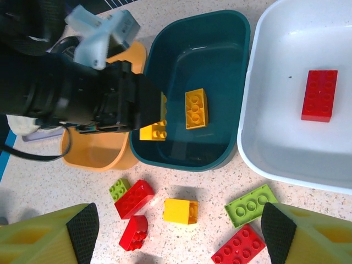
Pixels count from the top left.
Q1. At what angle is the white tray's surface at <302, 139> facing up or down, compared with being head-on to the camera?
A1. up by 15 degrees

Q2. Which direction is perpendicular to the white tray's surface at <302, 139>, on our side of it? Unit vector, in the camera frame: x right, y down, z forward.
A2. x=-0.45, y=-0.29, z=-0.84

